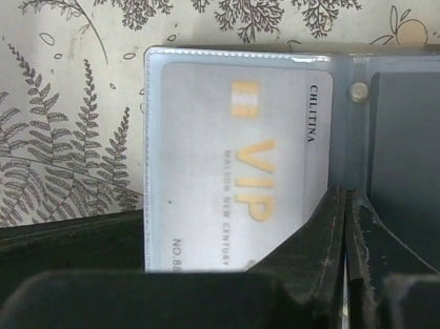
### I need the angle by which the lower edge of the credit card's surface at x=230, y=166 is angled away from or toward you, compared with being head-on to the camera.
away by 9 deg

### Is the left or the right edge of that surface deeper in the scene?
left

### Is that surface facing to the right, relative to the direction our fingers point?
nope

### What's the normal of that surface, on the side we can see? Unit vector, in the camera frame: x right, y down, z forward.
(-0.38, 0.14, -0.91)

